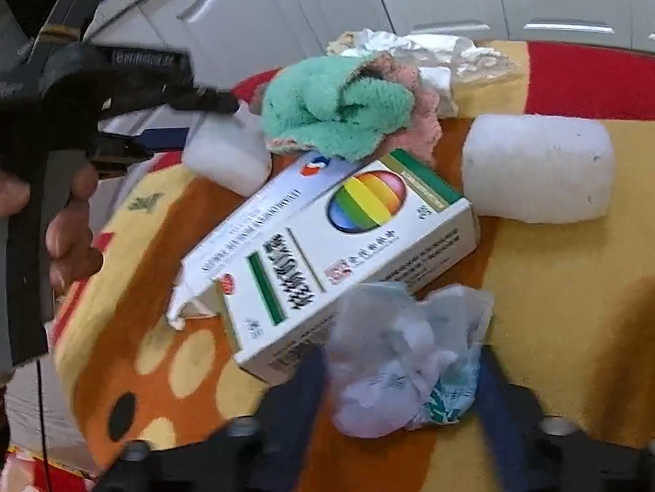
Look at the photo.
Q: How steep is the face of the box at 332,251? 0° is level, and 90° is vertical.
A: 2°.
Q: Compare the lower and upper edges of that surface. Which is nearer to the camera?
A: Lower.
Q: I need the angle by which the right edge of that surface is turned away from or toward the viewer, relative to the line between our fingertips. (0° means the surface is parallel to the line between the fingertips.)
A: 16° toward.
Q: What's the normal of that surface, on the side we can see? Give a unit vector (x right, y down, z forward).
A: x=-0.41, y=-0.58, z=-0.70
